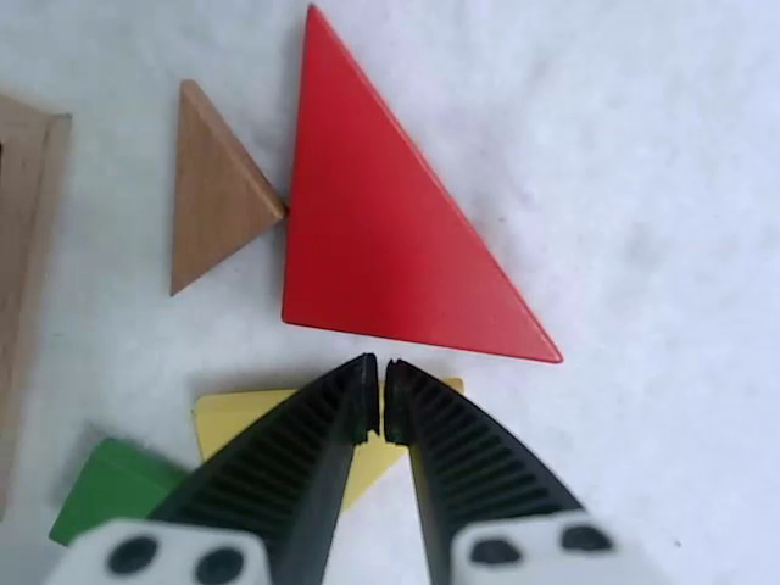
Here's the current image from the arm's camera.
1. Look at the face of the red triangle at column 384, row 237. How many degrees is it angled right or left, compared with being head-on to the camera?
Left by 2 deg
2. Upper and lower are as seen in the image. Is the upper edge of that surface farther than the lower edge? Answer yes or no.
No
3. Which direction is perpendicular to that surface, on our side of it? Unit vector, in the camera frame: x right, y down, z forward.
[-0.03, 0.33, -0.94]
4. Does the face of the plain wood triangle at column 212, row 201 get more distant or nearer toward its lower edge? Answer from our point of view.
More distant
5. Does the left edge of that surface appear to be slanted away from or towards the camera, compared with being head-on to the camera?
Away from the camera
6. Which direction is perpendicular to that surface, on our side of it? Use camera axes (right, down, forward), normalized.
[-0.13, 0.33, -0.94]
